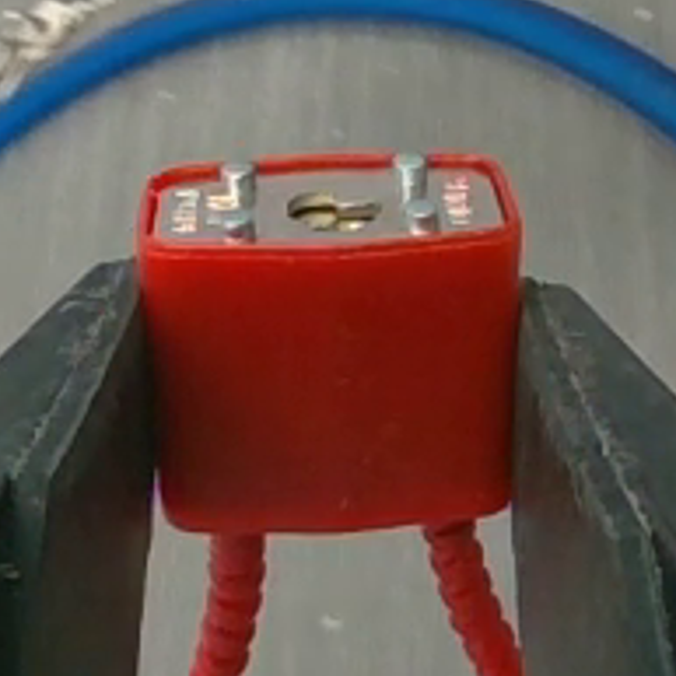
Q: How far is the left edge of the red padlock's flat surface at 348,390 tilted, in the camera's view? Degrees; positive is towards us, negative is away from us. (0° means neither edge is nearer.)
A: 4
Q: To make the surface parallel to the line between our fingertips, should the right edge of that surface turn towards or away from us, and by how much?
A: turn it 3 degrees towards us
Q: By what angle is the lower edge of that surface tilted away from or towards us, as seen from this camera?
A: 28 degrees away from us
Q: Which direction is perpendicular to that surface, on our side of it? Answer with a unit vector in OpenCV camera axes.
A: x=0.05, y=0.44, z=-0.90
